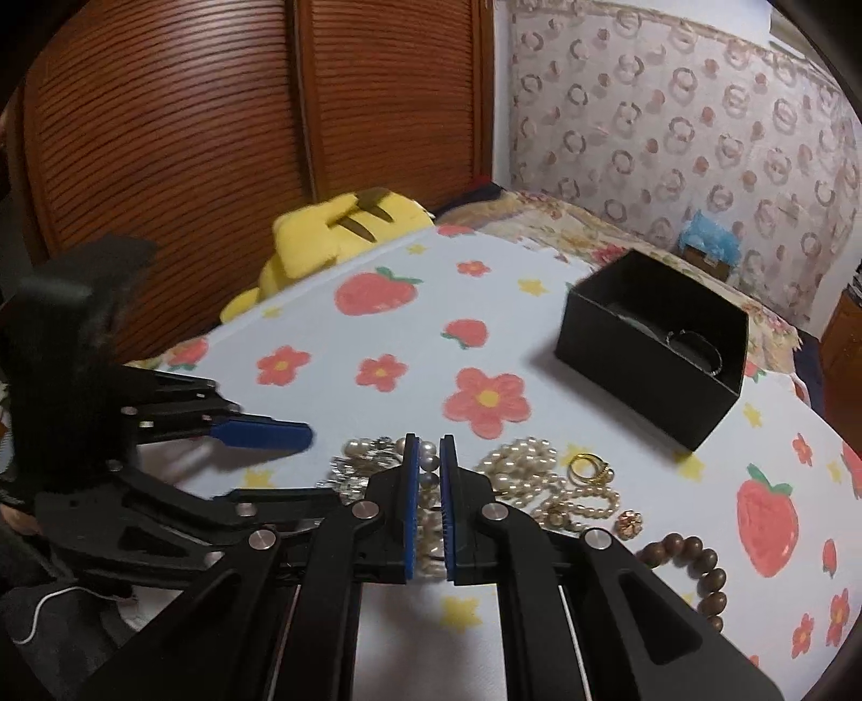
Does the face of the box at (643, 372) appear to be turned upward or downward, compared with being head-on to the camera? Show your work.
Normal (right, down, forward): (-0.76, 0.47, -0.45)
Result: Downward
